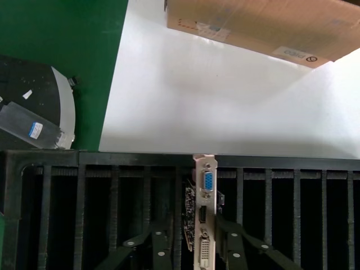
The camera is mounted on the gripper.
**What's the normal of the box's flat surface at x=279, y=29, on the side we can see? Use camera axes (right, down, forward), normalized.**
[-0.23, 0.97, -0.09]

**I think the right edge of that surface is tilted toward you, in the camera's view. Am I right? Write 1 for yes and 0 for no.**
1

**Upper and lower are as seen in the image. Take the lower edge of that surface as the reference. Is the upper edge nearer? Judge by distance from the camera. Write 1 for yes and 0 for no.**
1

